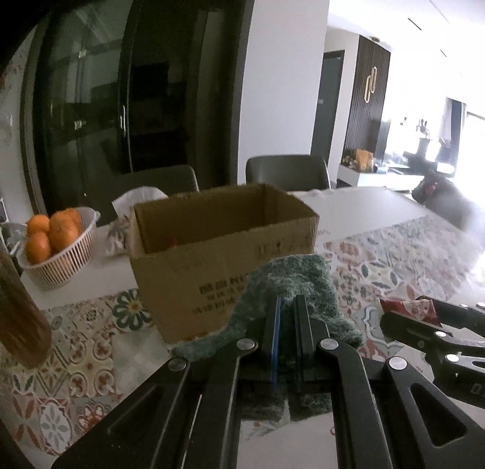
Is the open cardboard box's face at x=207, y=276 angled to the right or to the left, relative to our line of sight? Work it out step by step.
Normal (right, down, forward): (0.38, 0.49, -0.78)
Result: to the right
